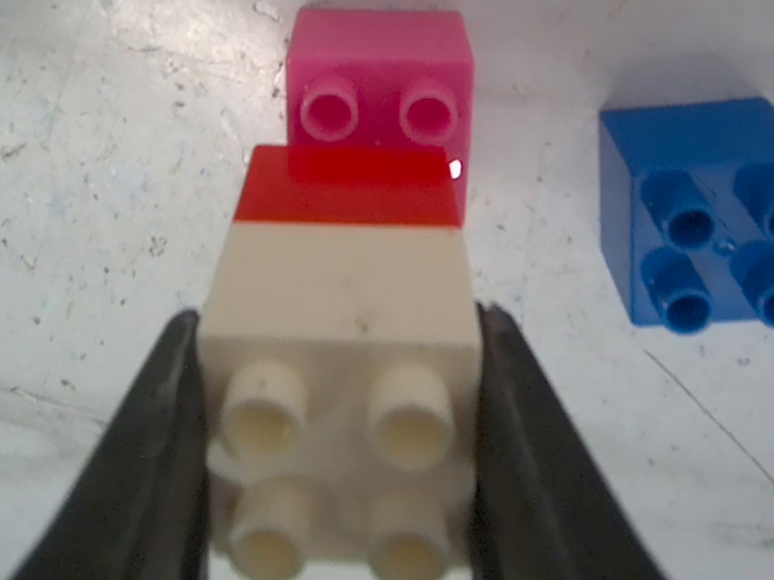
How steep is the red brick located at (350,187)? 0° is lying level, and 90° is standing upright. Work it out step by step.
Ends: right (464,188); left (236,185)
Axis, left to right (right, down, forward): x=1.00, y=0.00, z=0.06
Up: x=0.01, y=0.65, z=-0.76
Result: 2°
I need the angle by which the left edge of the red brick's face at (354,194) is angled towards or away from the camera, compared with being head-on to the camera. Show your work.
Normal (right, down, forward): x=0.04, y=-0.79, z=-0.62
Result: 2° towards the camera
